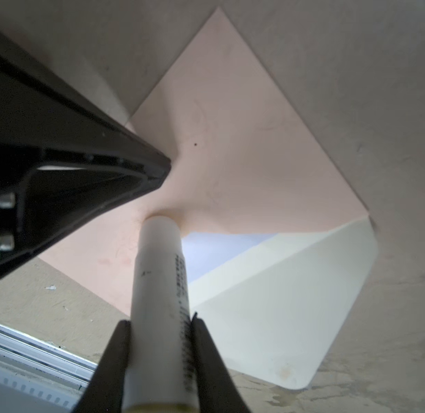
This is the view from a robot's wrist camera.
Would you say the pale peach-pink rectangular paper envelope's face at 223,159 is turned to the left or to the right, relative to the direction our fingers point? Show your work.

Normal (right, down, forward): x=0.05, y=0.54, z=-0.84
Fingers: x=-0.21, y=-0.46, z=0.86
Result: To the left.

